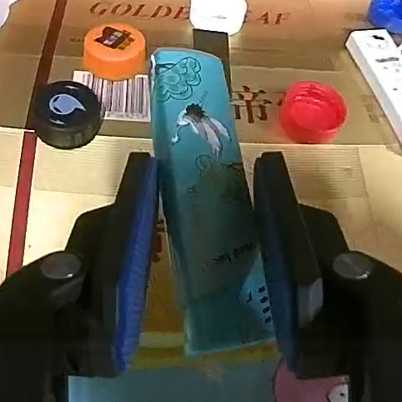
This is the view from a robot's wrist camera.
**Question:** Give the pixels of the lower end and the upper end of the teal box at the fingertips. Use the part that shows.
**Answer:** 233,349 and 182,45

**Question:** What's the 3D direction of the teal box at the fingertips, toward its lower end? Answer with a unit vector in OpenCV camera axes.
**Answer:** [0.15, 0.95, -0.27]

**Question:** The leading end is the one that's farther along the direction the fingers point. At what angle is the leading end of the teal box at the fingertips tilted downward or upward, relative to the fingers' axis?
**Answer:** 40 degrees up.

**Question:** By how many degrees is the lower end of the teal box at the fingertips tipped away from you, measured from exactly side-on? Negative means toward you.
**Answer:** -17

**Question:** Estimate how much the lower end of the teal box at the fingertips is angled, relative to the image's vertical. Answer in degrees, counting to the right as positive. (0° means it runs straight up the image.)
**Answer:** 10

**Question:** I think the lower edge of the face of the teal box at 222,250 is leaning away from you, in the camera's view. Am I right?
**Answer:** Nope.

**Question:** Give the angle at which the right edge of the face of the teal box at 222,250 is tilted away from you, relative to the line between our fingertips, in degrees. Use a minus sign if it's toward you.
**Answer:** 13

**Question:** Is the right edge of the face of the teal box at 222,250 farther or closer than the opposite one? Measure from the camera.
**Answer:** Farther.

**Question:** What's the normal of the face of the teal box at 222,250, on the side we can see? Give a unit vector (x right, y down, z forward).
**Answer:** [0.23, -0.29, -0.93]

